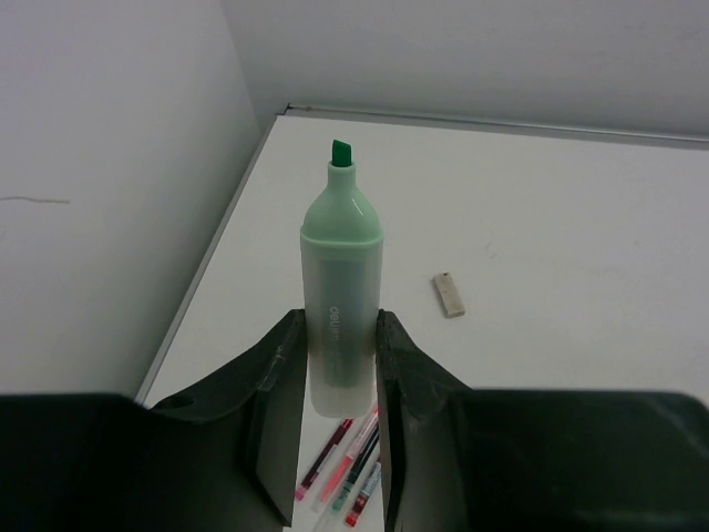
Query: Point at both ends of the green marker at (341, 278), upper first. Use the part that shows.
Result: (343, 141) and (339, 417)
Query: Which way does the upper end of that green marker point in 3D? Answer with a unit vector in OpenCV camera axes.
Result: x=0.03, y=-0.86, z=-0.50
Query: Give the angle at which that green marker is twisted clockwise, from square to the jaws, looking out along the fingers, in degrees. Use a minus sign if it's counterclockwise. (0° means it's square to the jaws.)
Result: 2
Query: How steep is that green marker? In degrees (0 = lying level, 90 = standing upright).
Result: 64°
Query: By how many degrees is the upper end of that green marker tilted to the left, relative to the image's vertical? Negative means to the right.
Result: -1
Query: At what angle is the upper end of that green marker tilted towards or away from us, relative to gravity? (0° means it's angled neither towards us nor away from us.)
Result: 24° away
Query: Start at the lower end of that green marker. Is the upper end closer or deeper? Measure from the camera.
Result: closer
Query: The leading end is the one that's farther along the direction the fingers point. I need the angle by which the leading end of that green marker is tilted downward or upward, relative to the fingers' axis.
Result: 70° up
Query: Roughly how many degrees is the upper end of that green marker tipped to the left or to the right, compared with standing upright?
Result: 12° right
